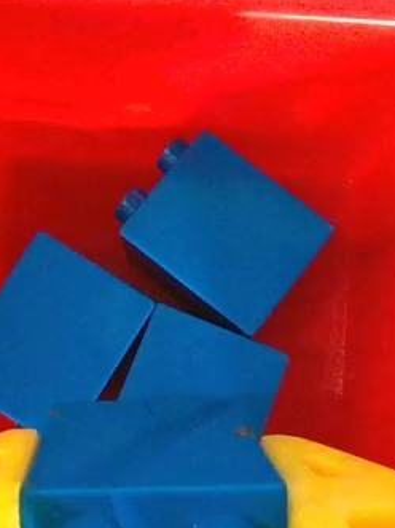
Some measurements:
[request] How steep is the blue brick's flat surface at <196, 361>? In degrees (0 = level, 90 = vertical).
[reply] 1°.
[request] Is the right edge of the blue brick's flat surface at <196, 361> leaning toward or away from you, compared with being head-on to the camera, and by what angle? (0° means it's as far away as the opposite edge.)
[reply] 4° away from me.
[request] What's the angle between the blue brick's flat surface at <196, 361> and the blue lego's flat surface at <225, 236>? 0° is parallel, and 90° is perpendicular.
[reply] 2°.
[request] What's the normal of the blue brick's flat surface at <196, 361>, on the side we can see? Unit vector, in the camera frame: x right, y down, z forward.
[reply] x=0.07, y=-0.17, z=-0.98
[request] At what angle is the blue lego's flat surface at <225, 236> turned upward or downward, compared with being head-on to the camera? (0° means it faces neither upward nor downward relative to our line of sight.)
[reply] 13° upward.
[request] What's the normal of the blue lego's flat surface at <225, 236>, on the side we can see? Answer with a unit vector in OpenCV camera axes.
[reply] x=0.04, y=-0.17, z=-0.98
